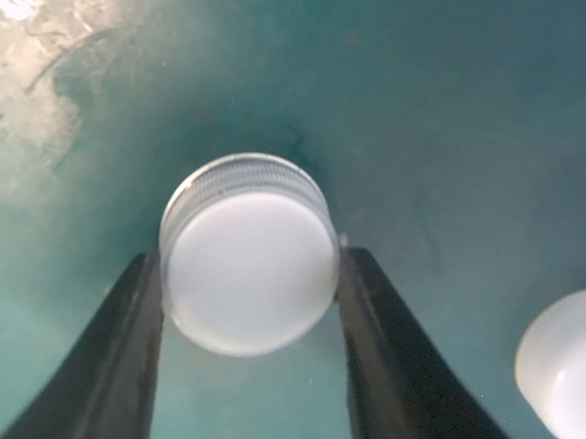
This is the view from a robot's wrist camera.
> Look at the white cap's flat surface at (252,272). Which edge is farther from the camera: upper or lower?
lower
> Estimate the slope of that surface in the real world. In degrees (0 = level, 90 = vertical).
4 degrees
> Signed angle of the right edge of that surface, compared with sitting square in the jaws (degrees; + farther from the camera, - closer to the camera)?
4
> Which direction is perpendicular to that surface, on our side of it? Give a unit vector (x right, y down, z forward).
x=0.18, y=0.50, z=-0.84
